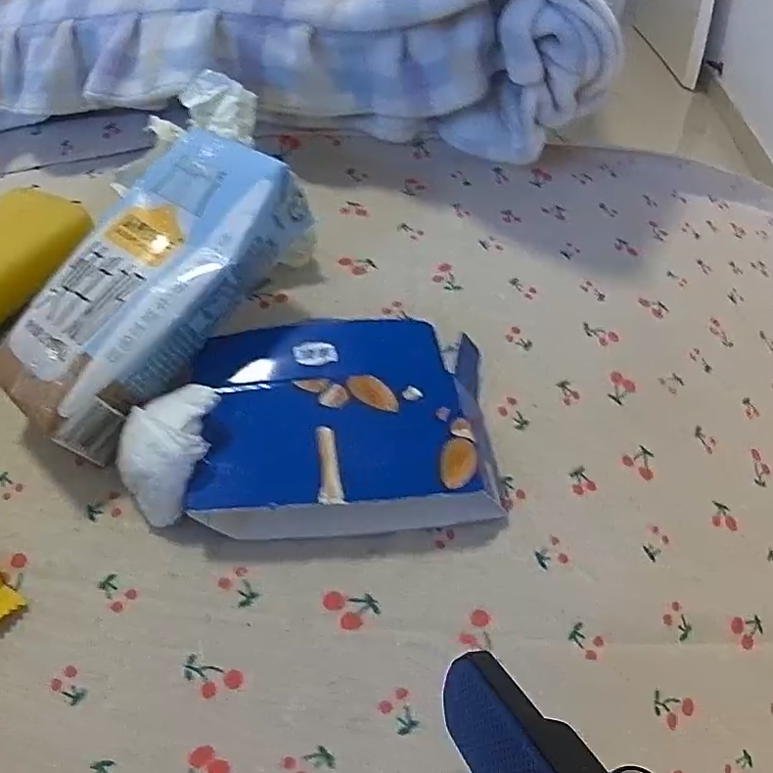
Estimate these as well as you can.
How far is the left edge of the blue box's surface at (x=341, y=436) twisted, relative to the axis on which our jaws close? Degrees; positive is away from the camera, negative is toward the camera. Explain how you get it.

Normal (right, down, forward): x=0.10, y=-0.62, z=-0.78
Line between the fingertips: x=0.95, y=0.03, z=0.31
Result: 10

